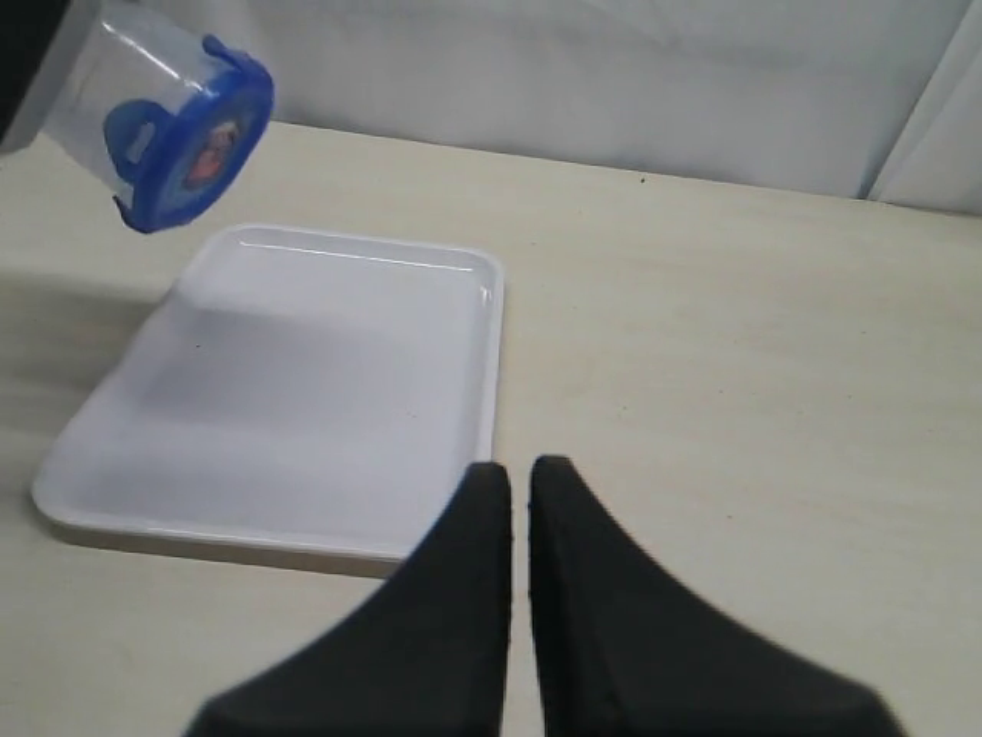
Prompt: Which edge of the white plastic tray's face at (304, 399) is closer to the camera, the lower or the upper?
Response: the lower edge

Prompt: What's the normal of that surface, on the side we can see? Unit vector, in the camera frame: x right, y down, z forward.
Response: [0.12, -0.78, -0.61]

